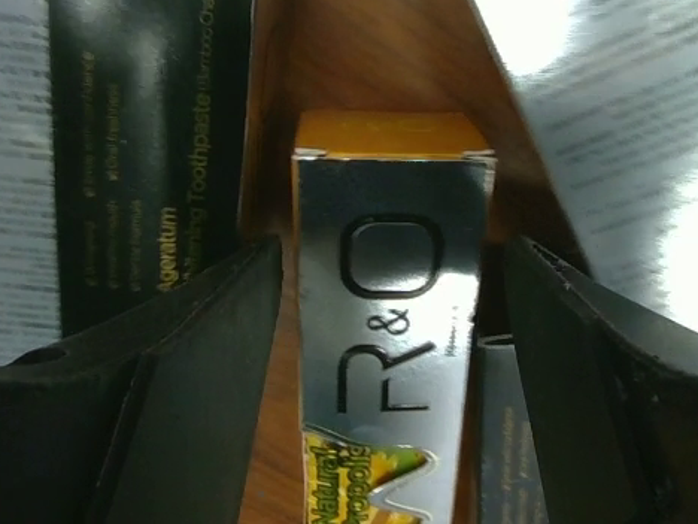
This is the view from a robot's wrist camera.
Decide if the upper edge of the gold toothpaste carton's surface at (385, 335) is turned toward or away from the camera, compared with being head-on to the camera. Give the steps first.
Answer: Normal (right, down, forward): x=0.00, y=0.49, z=-0.87
Result: toward the camera
